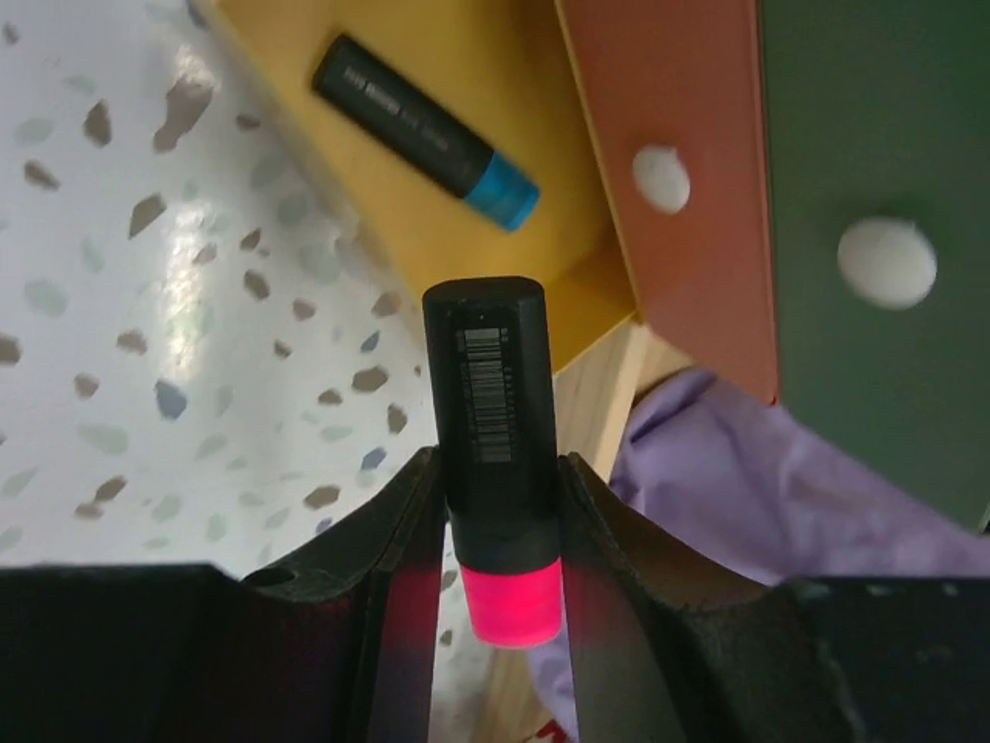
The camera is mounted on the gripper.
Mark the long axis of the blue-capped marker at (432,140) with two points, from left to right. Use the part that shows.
(323,58) and (530,213)
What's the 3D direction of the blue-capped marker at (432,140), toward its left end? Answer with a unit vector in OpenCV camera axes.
(-0.71, -0.34, -0.61)
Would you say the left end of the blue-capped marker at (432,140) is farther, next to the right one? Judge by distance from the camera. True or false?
false
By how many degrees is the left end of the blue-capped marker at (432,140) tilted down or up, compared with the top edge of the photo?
up by 37 degrees
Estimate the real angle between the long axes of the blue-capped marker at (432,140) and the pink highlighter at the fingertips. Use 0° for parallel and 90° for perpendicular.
55 degrees
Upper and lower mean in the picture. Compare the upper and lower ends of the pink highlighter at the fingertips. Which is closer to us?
upper
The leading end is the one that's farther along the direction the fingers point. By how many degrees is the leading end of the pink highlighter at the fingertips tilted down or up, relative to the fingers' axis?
up by 59 degrees
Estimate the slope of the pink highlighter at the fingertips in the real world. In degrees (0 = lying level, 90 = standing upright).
15 degrees
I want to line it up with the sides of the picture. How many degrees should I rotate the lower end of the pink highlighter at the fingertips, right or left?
turn it left by 5 degrees
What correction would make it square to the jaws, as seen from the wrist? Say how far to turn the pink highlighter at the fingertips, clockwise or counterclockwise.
turn it clockwise by 5 degrees
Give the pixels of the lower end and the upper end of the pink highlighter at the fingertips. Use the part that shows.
(515,647) and (480,278)
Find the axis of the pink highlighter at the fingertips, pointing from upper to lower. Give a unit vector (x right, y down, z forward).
(0.09, 0.95, 0.31)
